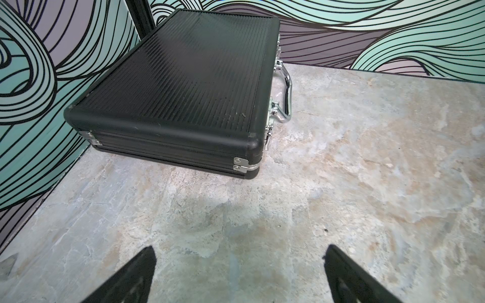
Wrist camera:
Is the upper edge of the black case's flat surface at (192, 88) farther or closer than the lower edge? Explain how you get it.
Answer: Normal (right, down, forward): [0.00, -0.59, -0.81]
Result: farther
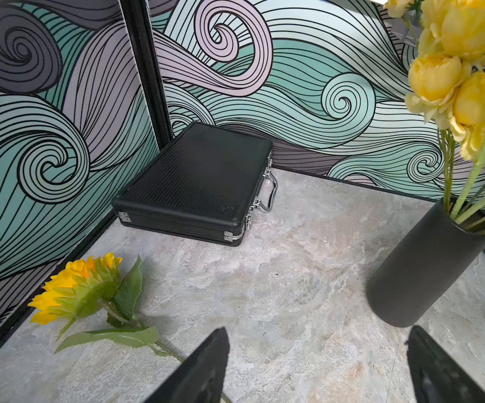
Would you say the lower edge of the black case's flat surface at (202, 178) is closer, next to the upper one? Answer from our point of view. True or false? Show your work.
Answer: Normal (right, down, forward): [-0.02, -0.72, -0.70]
Result: true
